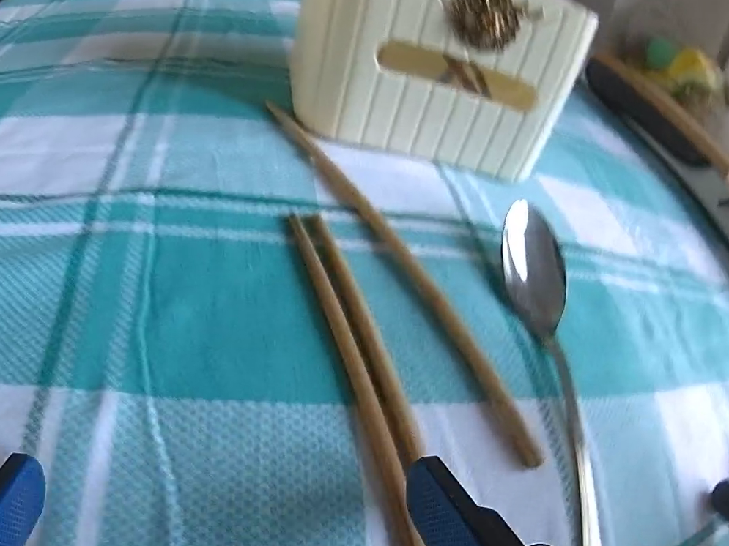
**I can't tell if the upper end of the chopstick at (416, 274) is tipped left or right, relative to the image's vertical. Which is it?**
left

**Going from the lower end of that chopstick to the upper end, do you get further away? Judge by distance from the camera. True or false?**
true

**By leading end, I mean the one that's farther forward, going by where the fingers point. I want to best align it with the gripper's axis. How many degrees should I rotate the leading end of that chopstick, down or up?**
turn it down by 40 deg

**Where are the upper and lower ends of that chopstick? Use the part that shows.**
(266, 103) and (538, 465)

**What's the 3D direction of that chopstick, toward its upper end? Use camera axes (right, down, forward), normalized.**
(-0.50, -0.71, 0.49)

